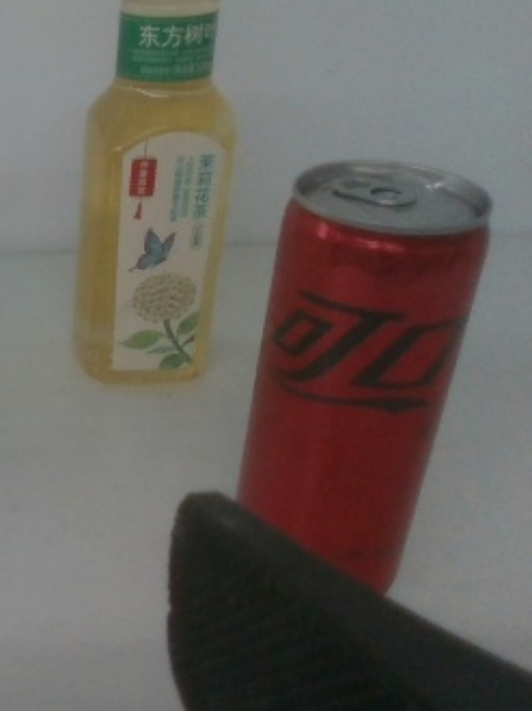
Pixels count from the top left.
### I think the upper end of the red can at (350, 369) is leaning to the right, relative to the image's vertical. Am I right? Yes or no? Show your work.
Ends: upper (393, 163); lower (308, 571)
Result: Yes

